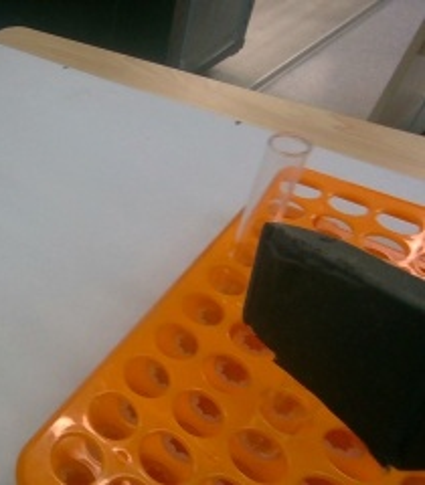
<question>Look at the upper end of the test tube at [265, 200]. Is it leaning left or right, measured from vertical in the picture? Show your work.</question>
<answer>Ends: upper [299, 135]; lower [234, 259]
Result: right</answer>
